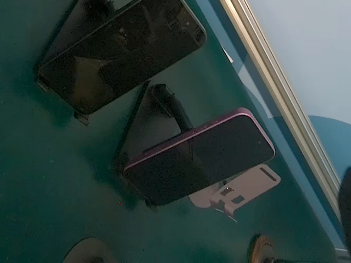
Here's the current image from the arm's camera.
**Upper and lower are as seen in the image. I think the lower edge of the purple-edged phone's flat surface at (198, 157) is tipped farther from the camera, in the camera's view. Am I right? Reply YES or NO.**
YES

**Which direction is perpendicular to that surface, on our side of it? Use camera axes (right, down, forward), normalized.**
(0.00, 0.74, -0.67)

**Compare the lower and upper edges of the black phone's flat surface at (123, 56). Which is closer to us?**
the upper edge

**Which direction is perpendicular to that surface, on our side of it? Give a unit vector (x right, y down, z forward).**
(0.09, 0.77, -0.63)

